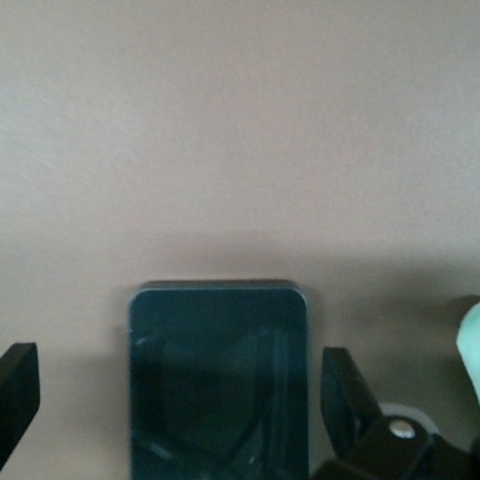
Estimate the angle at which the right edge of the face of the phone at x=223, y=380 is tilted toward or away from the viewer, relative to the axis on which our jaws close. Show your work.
Normal (right, down, forward): x=0.04, y=0.05, z=-1.00
Line between the fingertips: x=1.00, y=-0.02, z=0.05
Result: toward the viewer by 1°
